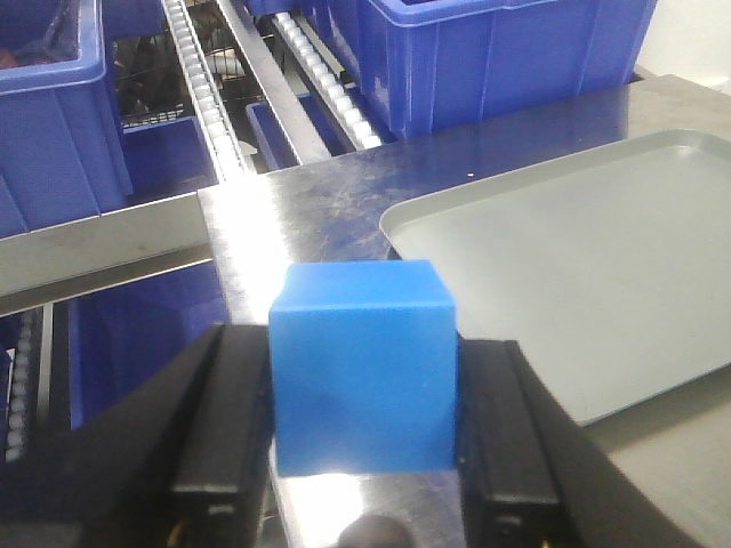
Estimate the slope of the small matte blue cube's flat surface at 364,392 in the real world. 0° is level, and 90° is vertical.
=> 66 deg.
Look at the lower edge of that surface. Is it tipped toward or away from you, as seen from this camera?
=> Away.
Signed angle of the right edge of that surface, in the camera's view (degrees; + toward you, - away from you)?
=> -1
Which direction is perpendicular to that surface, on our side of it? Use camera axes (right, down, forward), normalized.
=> x=0.01, y=0.27, z=-0.96
